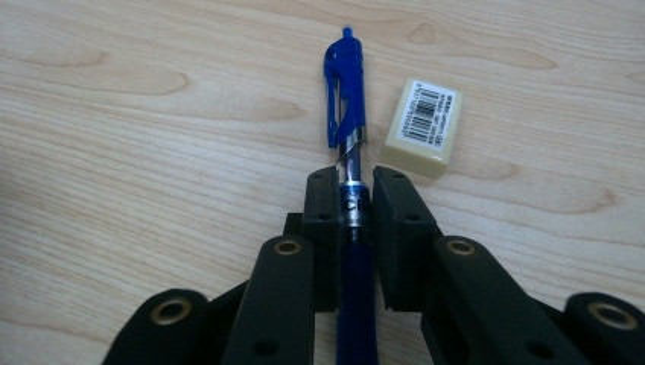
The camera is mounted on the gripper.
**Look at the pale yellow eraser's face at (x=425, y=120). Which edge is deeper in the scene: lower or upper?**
Upper.

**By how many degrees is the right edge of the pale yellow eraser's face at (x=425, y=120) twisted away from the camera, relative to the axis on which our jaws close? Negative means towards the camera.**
0

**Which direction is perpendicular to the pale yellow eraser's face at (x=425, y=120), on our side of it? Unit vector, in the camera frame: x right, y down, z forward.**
[0.00, -0.41, -0.91]

